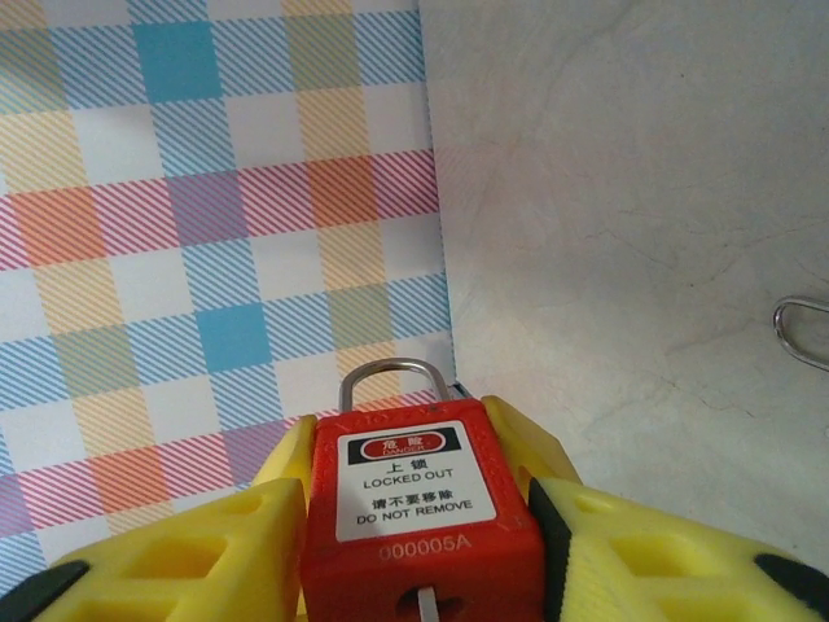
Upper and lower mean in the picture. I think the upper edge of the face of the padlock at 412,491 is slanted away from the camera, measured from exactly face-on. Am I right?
yep

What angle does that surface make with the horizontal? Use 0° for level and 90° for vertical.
89°

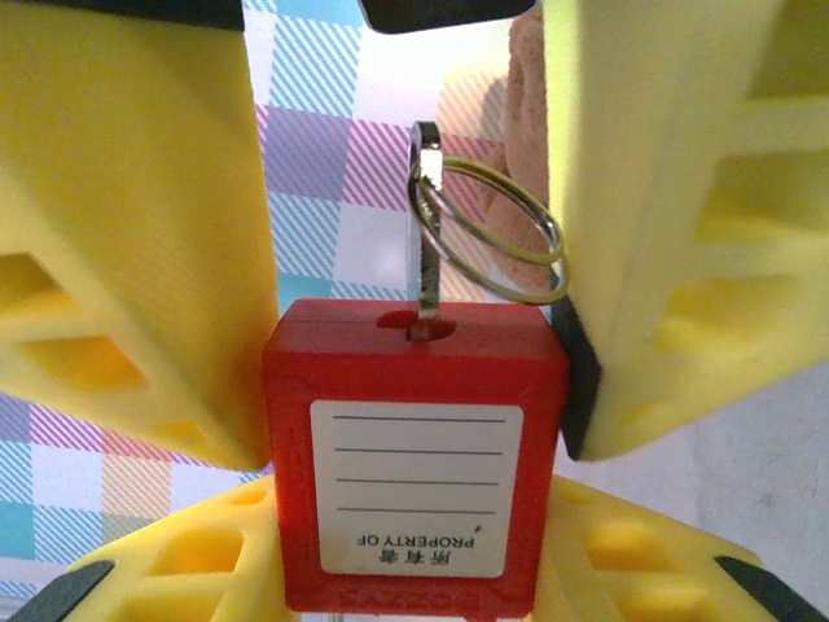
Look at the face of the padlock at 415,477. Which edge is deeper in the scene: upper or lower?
lower

